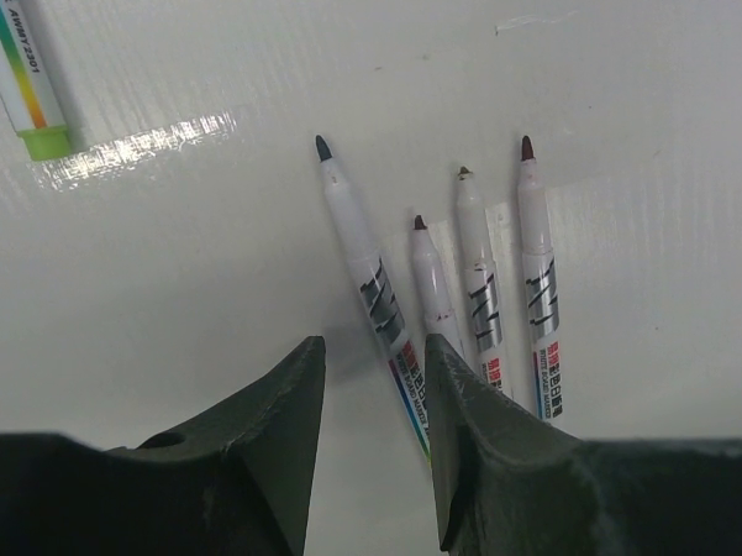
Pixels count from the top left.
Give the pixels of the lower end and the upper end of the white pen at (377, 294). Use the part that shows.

(436, 457) and (319, 135)

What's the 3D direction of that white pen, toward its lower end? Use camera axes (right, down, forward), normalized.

(0.33, 0.90, 0.30)

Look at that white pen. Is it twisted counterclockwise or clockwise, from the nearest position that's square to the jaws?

Counterclockwise.

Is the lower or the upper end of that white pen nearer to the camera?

Upper.

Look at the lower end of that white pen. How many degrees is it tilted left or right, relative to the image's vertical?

Right by 20 deg.

